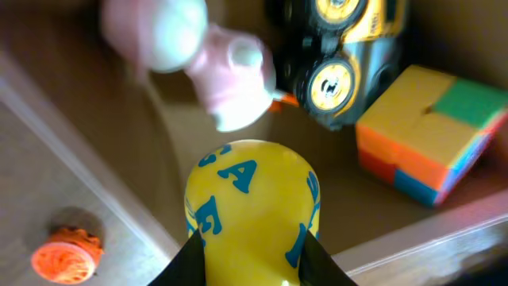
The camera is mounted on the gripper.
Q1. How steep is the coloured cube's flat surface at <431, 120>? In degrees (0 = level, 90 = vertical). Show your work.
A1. Normal (right, down, forward): [-0.41, -0.40, -0.82]
Up: [0.04, 0.45, -0.89]
Result: 57 deg

